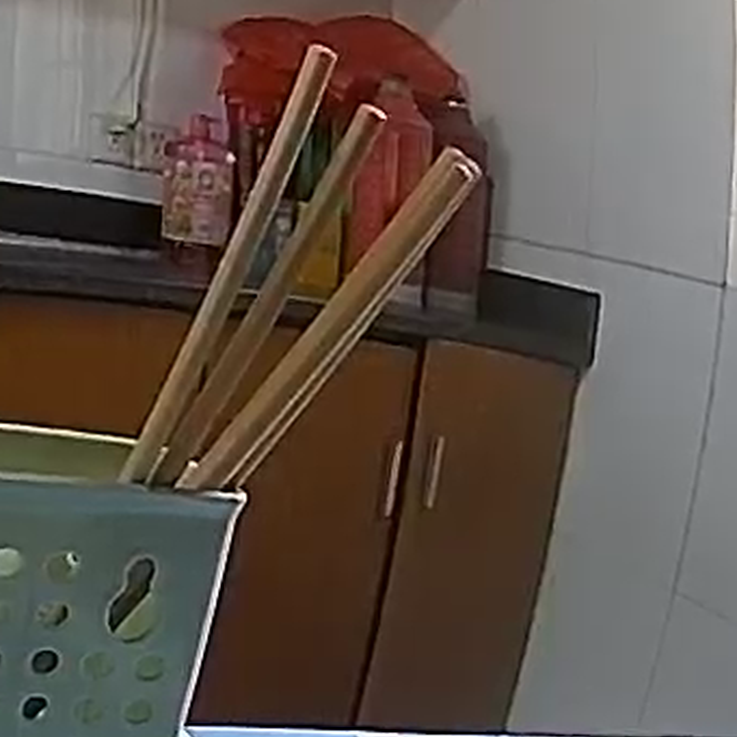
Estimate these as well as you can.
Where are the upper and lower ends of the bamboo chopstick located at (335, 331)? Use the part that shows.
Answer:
(463, 158) and (199, 501)
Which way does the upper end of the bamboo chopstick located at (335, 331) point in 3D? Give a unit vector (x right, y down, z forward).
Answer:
x=0.65, y=-0.75, z=-0.12
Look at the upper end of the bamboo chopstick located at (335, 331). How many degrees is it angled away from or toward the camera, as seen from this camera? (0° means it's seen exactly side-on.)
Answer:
Toward by 7°.
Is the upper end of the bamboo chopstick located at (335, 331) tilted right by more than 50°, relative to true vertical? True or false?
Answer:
False.
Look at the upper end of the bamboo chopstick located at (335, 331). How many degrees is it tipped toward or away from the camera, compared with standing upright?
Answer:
Toward by 5°.
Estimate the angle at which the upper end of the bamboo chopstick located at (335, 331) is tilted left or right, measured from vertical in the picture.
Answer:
Right by 38°.
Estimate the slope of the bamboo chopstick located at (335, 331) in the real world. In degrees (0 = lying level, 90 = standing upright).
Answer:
60°.
